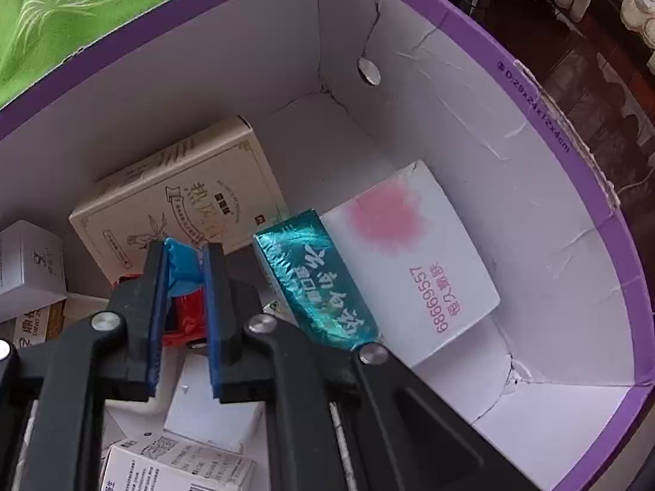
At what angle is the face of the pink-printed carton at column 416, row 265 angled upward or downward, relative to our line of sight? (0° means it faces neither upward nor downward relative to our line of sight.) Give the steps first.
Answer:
Normal (right, down, forward): x=0.04, y=-0.22, z=-0.98
Result: 10° up.
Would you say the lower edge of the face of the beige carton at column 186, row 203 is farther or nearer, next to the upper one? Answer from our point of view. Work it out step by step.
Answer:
Normal (right, down, forward): x=0.29, y=0.40, z=-0.87
Result: Farther.
